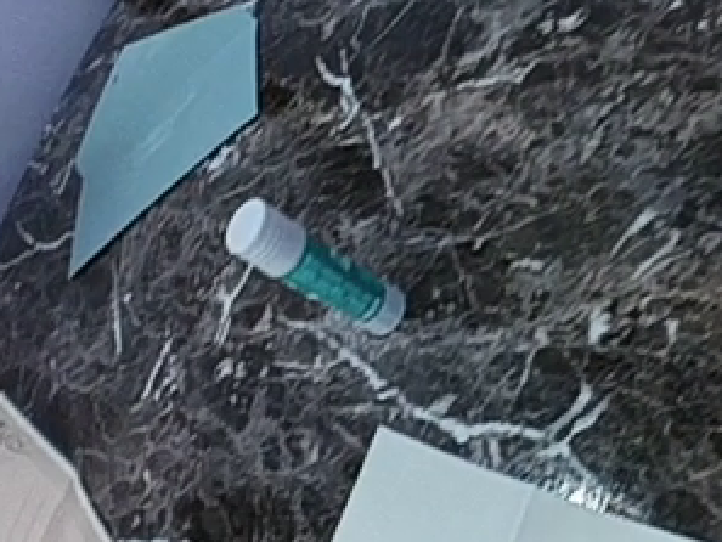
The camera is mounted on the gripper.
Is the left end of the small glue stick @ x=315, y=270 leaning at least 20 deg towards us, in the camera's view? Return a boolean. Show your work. Ends: left x=230, y=219; right x=401, y=319
Axis, right to left (right, down, forward): x=-0.67, y=-0.40, z=-0.62
Result: True
